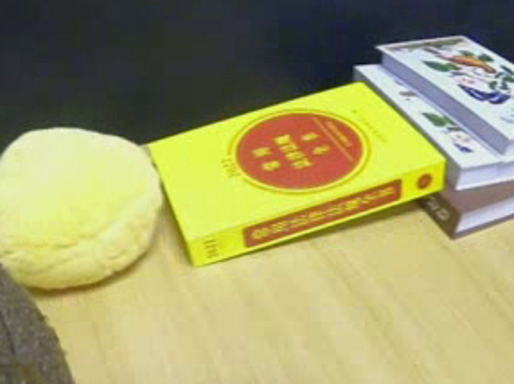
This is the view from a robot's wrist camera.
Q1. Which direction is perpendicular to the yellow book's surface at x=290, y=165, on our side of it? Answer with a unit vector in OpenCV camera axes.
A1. x=-0.11, y=-0.73, z=-0.67

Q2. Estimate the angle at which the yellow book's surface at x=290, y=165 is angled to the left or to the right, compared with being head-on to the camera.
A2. left by 7 deg

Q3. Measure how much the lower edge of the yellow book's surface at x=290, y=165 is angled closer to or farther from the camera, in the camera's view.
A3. closer by 50 deg

